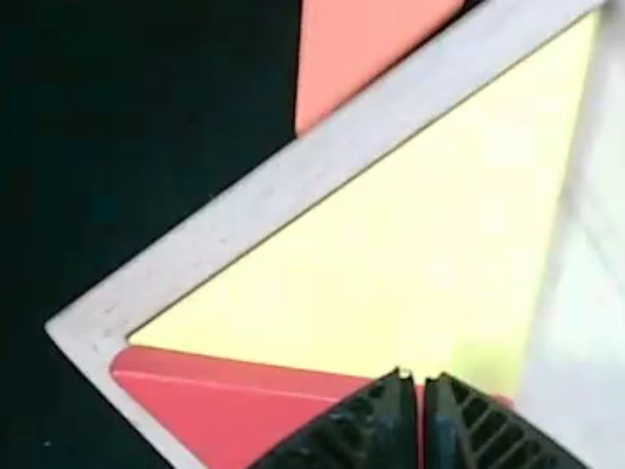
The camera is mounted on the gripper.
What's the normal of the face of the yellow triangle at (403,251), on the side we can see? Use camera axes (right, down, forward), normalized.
[-0.15, 0.22, -0.96]

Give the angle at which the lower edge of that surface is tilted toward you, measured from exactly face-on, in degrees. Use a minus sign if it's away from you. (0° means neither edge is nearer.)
-14

